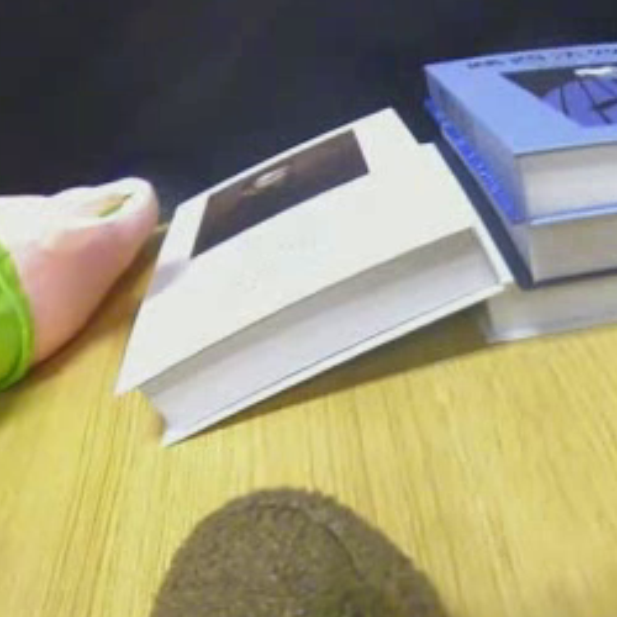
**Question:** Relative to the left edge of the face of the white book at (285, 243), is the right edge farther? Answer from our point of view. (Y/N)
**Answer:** N

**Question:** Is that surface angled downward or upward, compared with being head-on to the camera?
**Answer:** Upward.

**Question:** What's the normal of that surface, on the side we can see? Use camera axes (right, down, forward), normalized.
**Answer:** [-0.49, -0.76, -0.43]

